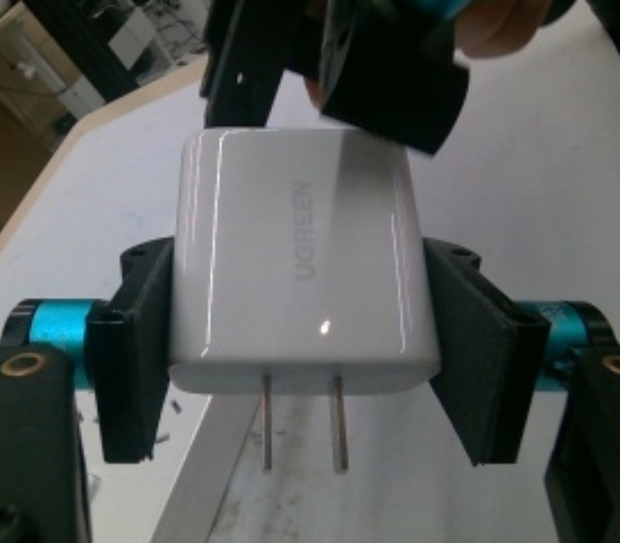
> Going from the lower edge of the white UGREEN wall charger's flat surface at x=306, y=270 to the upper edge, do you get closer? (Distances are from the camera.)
no
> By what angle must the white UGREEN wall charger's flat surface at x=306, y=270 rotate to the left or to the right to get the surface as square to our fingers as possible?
turn it right by 3°
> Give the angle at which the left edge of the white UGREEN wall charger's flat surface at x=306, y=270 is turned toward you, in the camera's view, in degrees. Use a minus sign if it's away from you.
4
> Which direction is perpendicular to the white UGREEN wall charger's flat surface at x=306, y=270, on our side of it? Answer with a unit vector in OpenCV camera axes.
x=0.07, y=-0.38, z=-0.92
